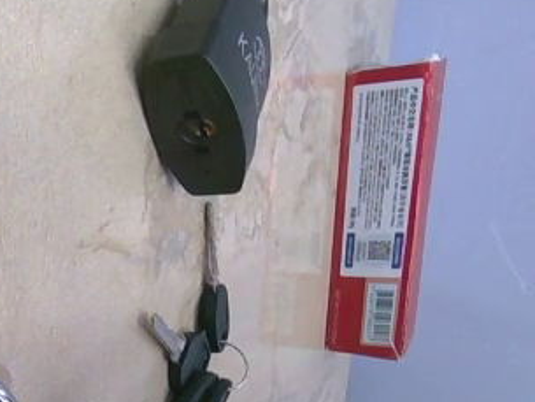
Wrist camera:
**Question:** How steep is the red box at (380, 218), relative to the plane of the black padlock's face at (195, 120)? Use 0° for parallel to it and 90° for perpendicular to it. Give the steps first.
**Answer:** Ends: lower (371, 358); upper (390, 65)
Axis, upper to lower (right, down, forward): [0.05, 0.98, 0.21]
Other normal: [-0.19, 0.70, -0.69]
Result: 32°

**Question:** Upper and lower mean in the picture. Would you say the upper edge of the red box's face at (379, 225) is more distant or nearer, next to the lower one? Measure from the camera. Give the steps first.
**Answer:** Normal (right, down, forward): [-0.20, 0.21, -0.96]
Result: nearer

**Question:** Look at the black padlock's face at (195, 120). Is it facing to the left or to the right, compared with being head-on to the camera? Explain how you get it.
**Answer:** Normal (right, down, forward): [-0.19, 0.70, -0.69]
Result: left

